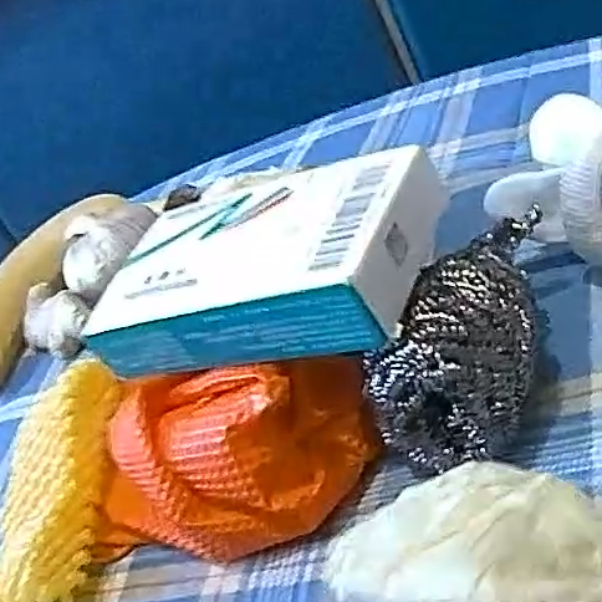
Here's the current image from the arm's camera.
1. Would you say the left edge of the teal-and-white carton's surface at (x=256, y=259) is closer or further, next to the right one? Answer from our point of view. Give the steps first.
Normal (right, down, forward): [-0.50, -0.69, -0.53]
Result: Further
